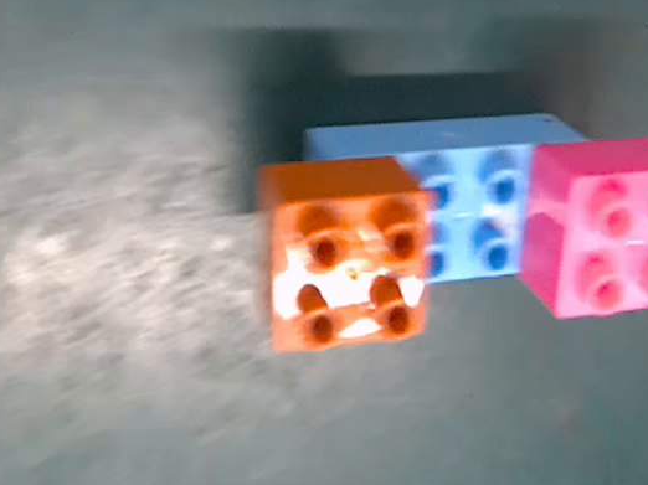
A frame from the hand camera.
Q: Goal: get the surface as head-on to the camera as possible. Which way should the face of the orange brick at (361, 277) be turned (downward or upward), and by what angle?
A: turn it 29 degrees up
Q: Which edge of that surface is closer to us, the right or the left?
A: left
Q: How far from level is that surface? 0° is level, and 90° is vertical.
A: 5 degrees
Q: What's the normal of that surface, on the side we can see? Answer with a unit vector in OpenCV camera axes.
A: [0.16, 0.44, -0.88]
